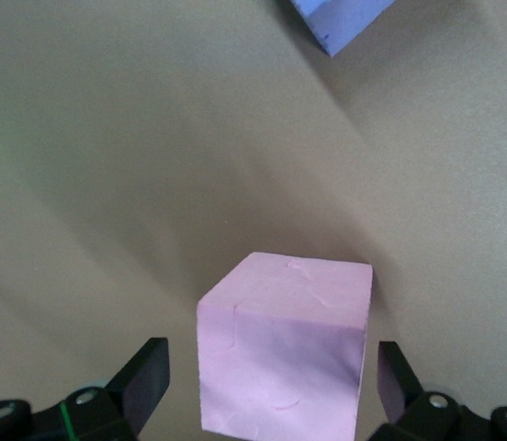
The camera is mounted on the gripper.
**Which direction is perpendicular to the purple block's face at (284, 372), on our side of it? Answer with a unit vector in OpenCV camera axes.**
[-0.34, 0.22, -0.91]

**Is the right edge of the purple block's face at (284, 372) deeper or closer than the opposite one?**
closer

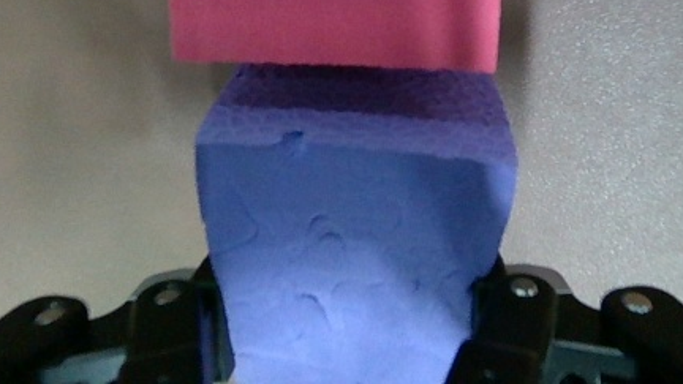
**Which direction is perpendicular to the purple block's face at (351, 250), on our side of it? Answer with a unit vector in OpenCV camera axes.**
[-0.10, 0.57, -0.82]

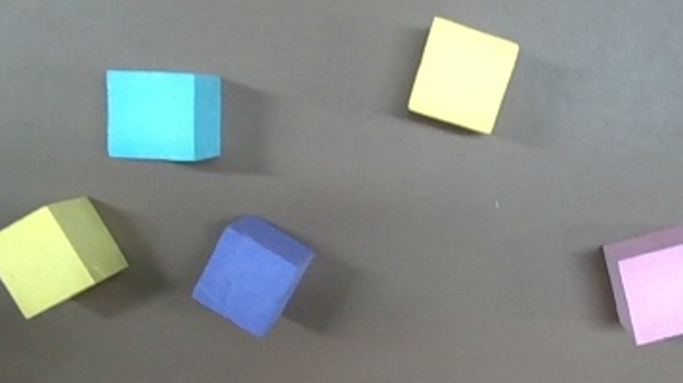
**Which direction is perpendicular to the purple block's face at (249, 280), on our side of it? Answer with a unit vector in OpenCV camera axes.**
[-0.18, 0.10, -0.98]

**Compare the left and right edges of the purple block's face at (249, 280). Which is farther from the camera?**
the left edge

